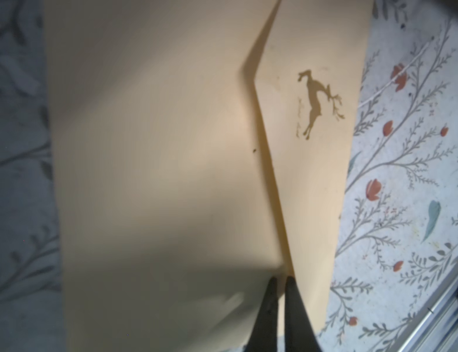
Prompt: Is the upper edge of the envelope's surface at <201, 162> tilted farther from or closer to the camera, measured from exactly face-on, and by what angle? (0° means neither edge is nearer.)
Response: Closer to the camera by 8°

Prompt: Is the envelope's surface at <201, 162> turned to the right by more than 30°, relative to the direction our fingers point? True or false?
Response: False

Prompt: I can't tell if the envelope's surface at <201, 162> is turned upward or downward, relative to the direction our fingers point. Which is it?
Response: Upward

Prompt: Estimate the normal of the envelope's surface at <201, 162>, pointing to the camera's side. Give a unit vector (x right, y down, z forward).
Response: x=0.12, y=0.19, z=-0.97

